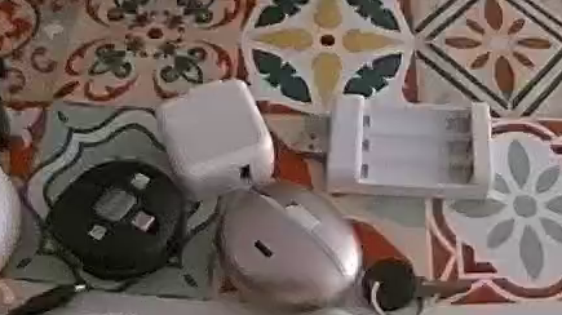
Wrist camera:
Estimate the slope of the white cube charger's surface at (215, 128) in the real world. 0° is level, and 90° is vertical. 3°
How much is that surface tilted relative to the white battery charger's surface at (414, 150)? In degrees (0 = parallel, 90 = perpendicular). 4°
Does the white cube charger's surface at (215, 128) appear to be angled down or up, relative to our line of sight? up
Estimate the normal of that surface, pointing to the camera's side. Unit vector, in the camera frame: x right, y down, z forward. x=-0.04, y=-0.51, z=-0.86
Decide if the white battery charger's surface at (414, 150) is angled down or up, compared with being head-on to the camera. up
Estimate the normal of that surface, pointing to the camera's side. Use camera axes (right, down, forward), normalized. x=-0.05, y=-0.56, z=-0.82
